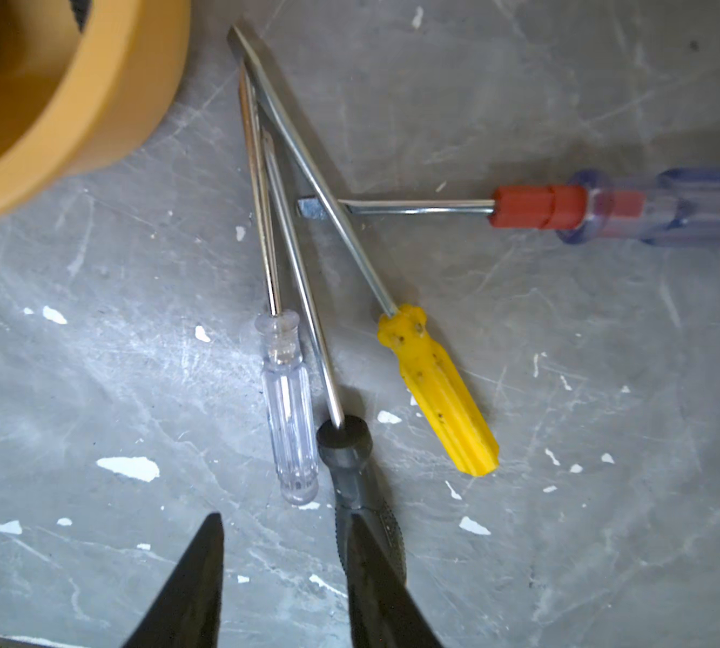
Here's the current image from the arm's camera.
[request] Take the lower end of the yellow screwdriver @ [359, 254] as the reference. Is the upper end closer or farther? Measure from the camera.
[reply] closer
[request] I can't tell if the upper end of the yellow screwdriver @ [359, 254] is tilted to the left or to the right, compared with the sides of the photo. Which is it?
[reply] left
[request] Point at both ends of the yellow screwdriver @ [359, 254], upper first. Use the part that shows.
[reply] [230, 28] and [486, 474]
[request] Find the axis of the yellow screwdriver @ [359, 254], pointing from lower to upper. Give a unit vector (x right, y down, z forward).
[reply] x=-0.50, y=-0.81, z=-0.31
